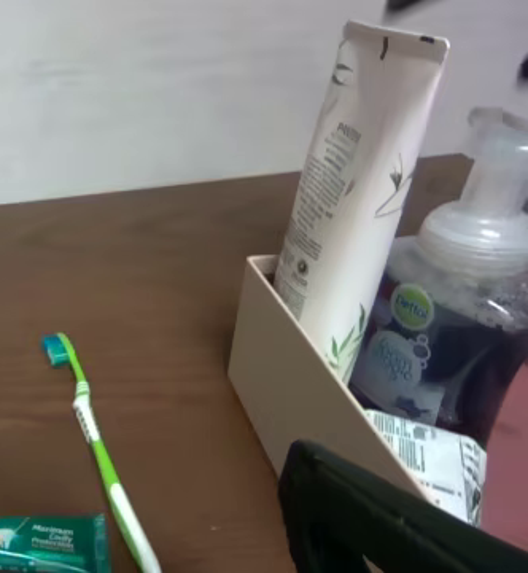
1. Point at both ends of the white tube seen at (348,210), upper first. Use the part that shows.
(390,20) and (311,374)
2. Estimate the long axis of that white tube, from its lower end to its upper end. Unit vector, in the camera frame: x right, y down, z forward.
(0.15, -0.94, -0.32)
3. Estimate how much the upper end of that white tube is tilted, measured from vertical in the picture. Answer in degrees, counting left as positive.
-12
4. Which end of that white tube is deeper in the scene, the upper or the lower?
lower
